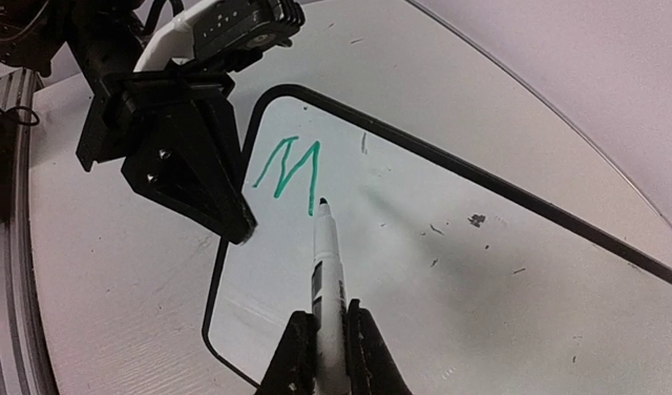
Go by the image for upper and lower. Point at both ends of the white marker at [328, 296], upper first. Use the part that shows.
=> [325, 197] and [332, 394]
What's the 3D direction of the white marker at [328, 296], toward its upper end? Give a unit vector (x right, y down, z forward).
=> (-0.04, -0.52, 0.85)
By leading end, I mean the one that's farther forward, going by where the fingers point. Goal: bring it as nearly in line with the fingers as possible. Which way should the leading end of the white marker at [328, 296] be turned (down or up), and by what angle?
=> turn it up by 4 degrees
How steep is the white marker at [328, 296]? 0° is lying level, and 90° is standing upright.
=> 25 degrees
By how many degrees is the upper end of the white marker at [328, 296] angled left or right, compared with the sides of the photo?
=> left by 2 degrees
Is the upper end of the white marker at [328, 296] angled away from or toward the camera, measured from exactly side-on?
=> away
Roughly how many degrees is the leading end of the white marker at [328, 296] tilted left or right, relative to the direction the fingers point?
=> left by 1 degree
